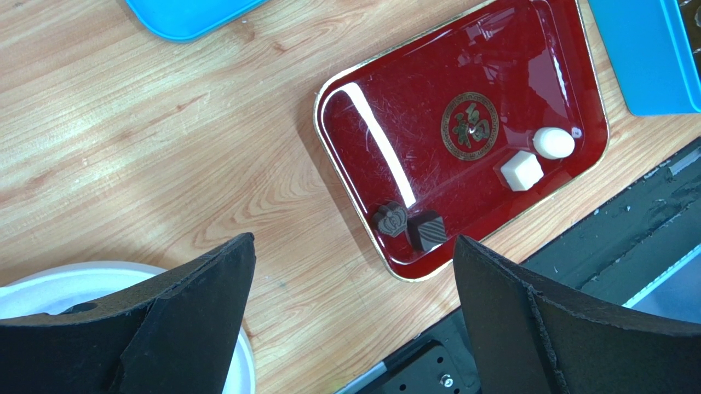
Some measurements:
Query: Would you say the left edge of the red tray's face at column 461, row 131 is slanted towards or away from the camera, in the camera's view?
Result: Towards
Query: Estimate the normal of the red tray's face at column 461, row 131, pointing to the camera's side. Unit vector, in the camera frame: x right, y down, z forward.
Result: [0.28, 0.15, -0.95]
